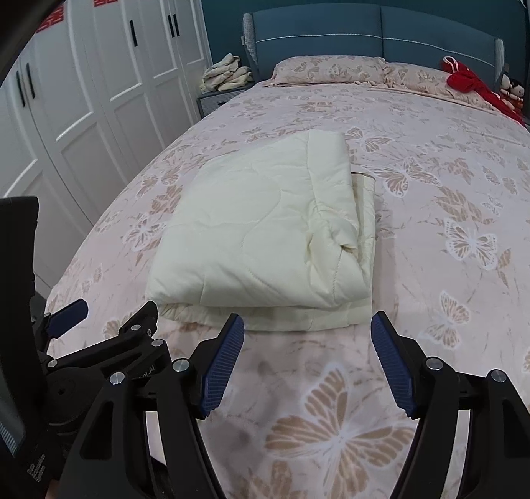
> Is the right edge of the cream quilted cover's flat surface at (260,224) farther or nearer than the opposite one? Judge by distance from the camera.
Nearer
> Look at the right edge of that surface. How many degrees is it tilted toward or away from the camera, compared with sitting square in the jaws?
Toward by 5 degrees
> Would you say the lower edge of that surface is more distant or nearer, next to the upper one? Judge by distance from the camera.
Nearer
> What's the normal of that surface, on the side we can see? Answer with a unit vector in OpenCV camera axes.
x=-0.23, y=-0.57, z=-0.79
